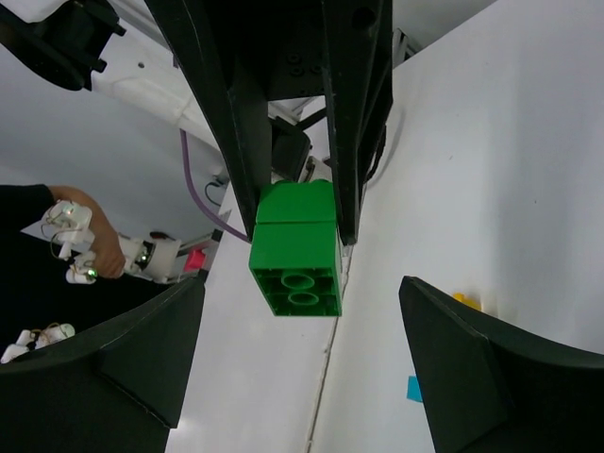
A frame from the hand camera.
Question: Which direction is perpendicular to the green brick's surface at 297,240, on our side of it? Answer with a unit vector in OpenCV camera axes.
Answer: x=-0.10, y=-0.56, z=-0.82

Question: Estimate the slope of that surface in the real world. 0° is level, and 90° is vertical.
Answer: 45°

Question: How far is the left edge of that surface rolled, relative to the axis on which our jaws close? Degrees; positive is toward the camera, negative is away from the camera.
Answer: -5

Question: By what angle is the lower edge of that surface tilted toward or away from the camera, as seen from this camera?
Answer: toward by 32°

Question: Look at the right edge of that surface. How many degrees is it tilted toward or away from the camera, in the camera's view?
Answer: toward by 7°

